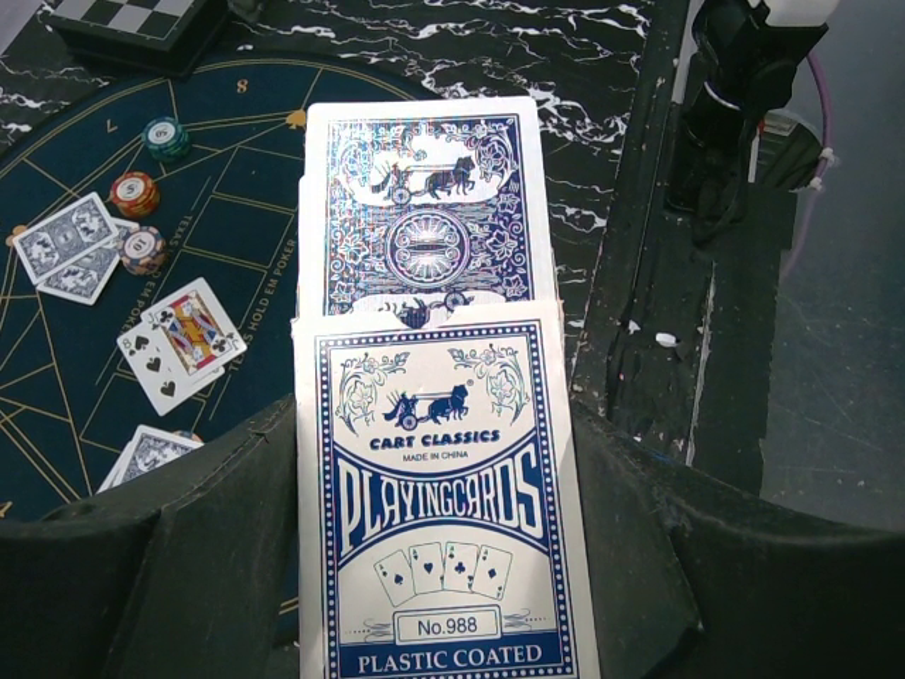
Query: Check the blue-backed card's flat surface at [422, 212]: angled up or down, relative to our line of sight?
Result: up
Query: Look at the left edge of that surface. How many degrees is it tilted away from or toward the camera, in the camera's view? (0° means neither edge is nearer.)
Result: 4° away
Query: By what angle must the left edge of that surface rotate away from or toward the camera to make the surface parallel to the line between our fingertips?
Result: turn it 2° toward the camera
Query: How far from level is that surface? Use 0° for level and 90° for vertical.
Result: 6°
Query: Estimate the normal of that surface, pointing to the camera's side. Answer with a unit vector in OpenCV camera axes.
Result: (0.00, -0.28, -0.96)
